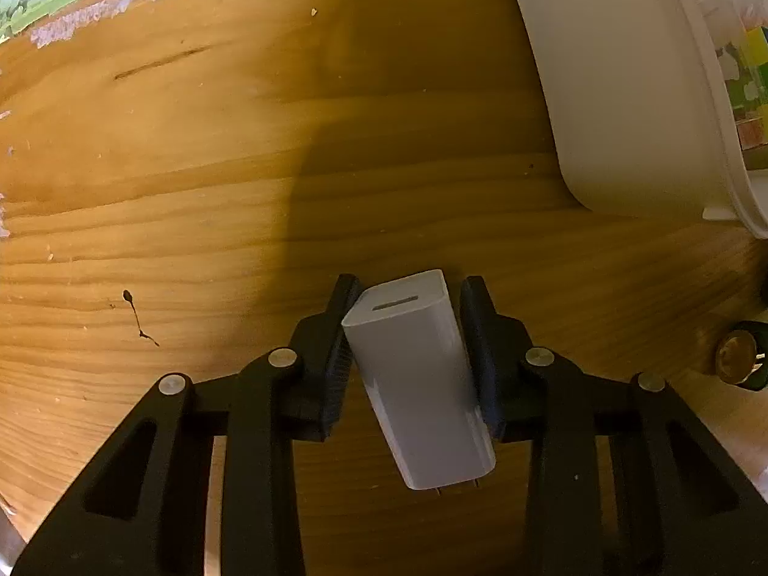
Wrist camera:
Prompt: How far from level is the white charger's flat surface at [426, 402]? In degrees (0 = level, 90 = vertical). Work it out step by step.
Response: Normal (right, down, forward): [-0.14, 0.25, -0.96]
Up: [0.06, 0.17, -0.98]
Result: 12 degrees.

